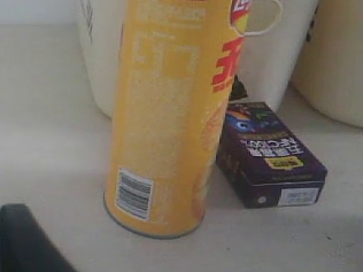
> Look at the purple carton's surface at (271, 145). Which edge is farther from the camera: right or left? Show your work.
Normal (right, down, forward): (0.15, -0.81, -0.57)
Result: The right edge.
